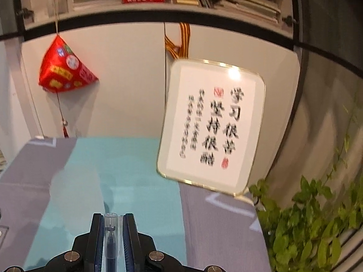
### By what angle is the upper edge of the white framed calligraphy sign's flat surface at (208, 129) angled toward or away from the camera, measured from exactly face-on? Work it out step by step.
Normal (right, down, forward): (-0.12, 0.06, -0.99)
Result: toward by 2°

